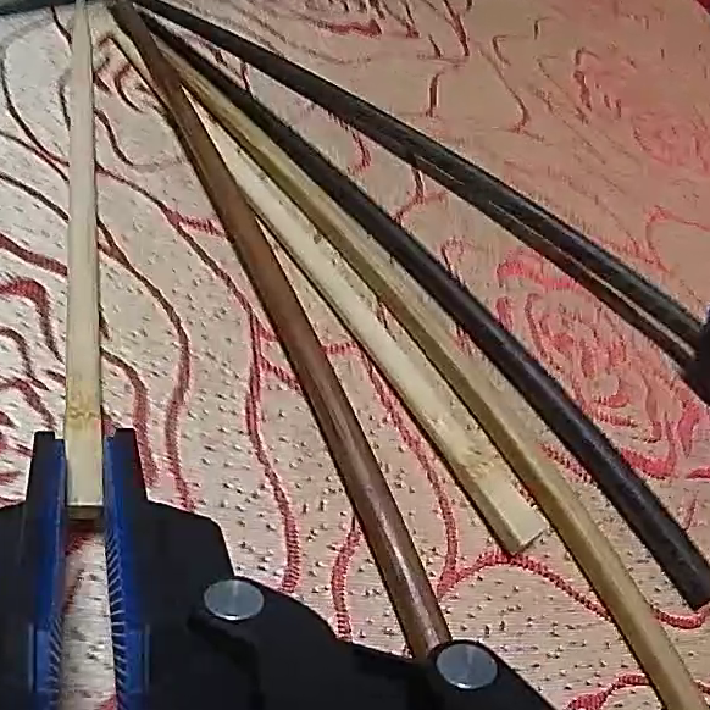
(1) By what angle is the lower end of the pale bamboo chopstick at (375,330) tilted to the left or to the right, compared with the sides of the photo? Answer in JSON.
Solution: {"direction": "right", "degrees": 38}
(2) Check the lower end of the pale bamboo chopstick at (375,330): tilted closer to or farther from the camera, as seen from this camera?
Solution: closer
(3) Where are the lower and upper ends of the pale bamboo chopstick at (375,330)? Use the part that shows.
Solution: (532,544) and (202,125)
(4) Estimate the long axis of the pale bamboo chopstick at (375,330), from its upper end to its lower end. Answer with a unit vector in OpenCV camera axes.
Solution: [0.56, 0.72, -0.42]
